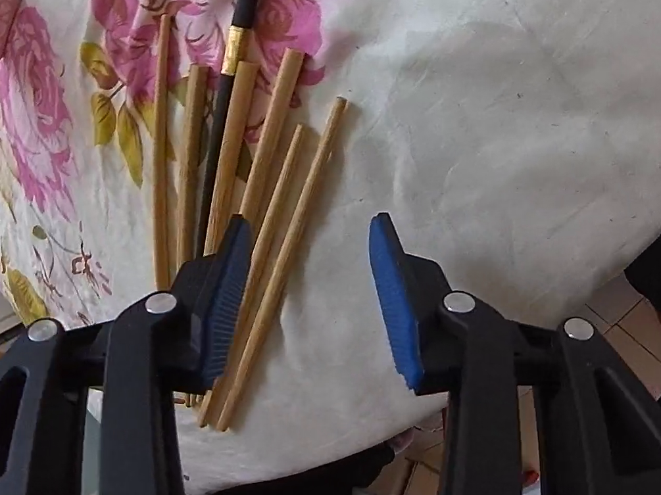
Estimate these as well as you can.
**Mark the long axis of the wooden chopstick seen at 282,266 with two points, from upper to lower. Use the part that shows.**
342,97 and 221,431

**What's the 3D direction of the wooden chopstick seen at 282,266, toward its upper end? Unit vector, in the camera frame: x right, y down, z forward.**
(0.32, -0.78, -0.54)

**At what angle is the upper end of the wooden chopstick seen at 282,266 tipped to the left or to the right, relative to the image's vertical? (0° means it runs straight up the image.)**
20 degrees right

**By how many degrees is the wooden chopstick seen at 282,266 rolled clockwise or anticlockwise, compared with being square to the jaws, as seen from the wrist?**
17 degrees clockwise

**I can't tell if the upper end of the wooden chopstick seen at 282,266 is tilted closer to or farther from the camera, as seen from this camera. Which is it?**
Closer

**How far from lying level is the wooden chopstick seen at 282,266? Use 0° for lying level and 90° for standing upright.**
1 degree

